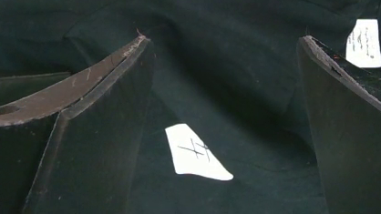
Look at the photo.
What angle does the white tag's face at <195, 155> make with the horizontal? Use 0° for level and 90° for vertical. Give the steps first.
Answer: Normal (right, down, forward): (-0.27, 0.58, -0.77)
Up: (-0.26, 0.59, -0.77)
Result: 1 deg
